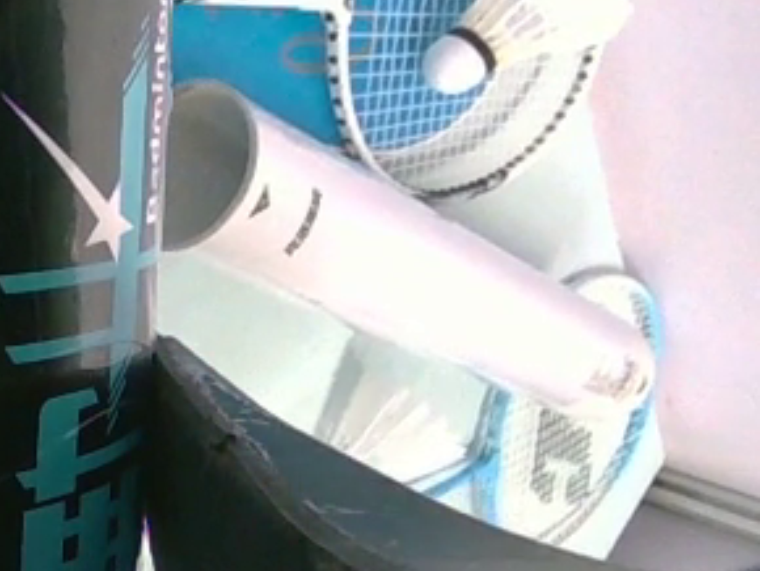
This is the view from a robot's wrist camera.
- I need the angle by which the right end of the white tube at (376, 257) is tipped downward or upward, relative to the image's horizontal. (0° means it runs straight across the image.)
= down by 28 degrees
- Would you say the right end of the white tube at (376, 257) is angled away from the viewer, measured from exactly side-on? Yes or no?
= yes
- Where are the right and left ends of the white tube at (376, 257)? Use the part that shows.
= (643, 397) and (150, 139)
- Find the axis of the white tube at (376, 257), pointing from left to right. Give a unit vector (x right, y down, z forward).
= [0.46, 0.24, 0.85]
